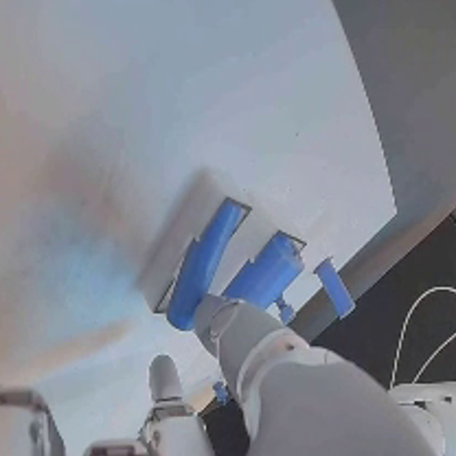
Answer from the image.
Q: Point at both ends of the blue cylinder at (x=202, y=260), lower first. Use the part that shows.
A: (x=170, y=322) and (x=236, y=200)
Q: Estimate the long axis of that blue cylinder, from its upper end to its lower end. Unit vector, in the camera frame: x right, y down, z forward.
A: x=-0.55, y=0.79, z=0.28
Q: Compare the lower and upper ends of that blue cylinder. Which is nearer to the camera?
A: the upper end
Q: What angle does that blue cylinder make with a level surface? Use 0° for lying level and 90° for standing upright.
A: 7 degrees
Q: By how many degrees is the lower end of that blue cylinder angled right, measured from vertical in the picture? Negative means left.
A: -28
